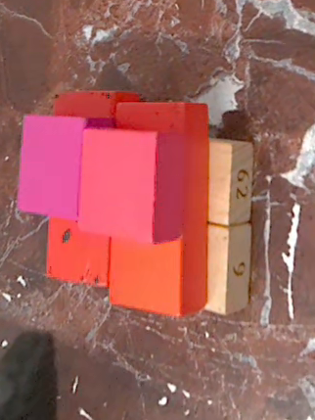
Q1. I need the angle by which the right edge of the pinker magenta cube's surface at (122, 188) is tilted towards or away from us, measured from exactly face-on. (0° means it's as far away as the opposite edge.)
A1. 41° towards

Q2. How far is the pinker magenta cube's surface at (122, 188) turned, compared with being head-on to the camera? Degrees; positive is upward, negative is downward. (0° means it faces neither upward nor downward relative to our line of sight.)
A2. -4

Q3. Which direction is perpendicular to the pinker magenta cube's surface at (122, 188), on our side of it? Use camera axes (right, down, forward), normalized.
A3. x=-0.61, y=0.08, z=-0.79

